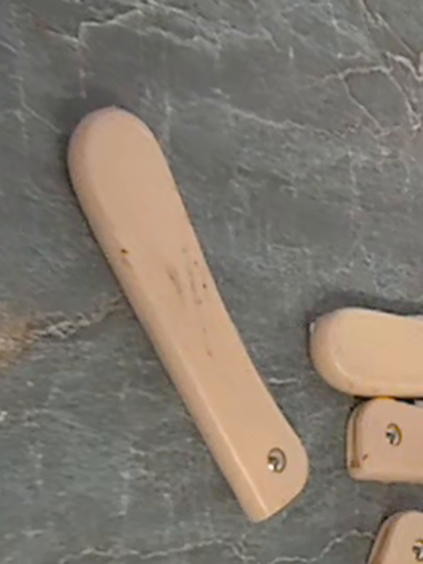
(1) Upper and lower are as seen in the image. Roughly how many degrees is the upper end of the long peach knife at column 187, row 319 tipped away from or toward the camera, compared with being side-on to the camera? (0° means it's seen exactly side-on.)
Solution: 7° toward
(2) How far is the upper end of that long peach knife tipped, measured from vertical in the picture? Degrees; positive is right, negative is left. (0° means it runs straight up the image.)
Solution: -26
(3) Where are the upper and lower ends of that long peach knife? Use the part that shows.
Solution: column 85, row 115 and column 282, row 510
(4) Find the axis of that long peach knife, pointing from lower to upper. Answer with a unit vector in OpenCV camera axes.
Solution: (-0.44, -0.89, -0.09)
